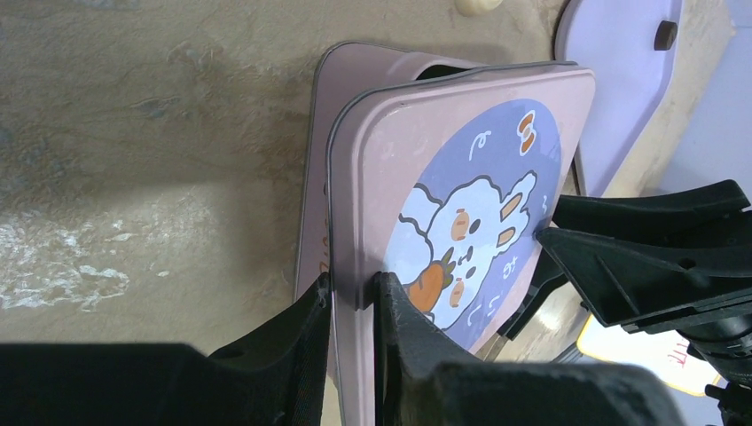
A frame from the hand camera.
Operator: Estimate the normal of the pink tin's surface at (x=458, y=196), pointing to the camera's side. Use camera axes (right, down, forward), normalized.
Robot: [0.66, 0.38, -0.64]
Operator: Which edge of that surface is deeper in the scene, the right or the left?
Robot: The right edge
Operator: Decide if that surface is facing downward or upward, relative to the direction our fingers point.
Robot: Upward
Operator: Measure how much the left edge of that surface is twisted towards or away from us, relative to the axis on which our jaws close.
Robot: Towards us by 42 deg
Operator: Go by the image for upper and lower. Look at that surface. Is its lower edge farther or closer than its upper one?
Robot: Farther
